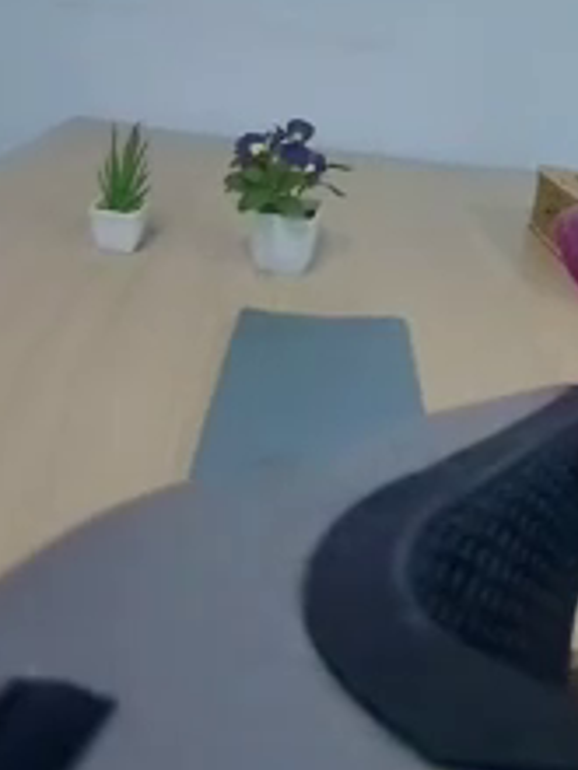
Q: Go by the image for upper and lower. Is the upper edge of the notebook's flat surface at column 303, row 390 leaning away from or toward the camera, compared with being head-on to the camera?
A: away
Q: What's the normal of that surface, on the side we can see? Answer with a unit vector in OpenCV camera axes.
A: (0.01, -0.79, -0.61)
